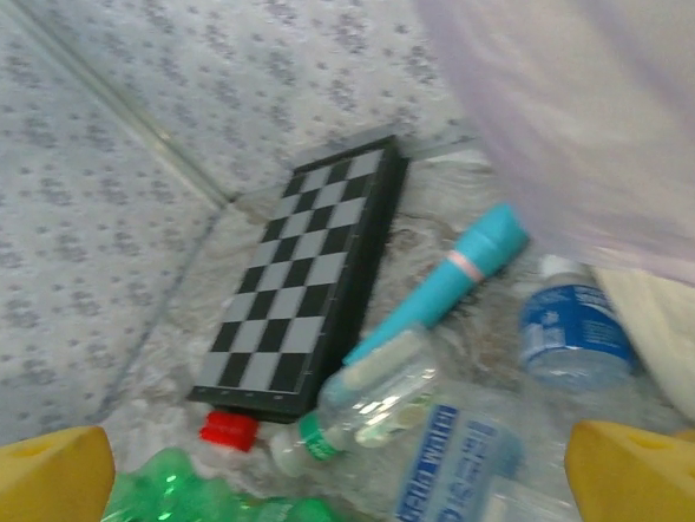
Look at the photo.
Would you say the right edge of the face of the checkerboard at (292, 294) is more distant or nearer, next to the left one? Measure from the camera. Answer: nearer
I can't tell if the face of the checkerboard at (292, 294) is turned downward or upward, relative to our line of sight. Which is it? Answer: up
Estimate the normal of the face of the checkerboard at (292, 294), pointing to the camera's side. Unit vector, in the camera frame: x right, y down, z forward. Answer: (-0.55, -0.58, -0.61)
